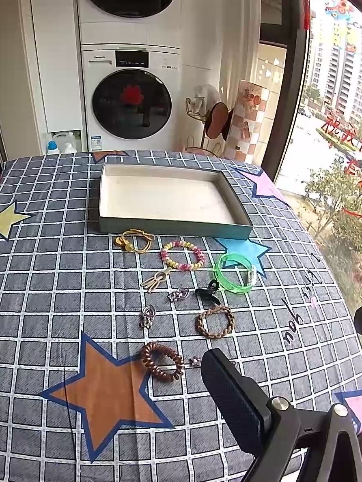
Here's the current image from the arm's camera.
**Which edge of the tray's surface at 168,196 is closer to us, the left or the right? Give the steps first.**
Normal (right, down, forward): (0.20, -0.71, -0.67)
Result: Left.

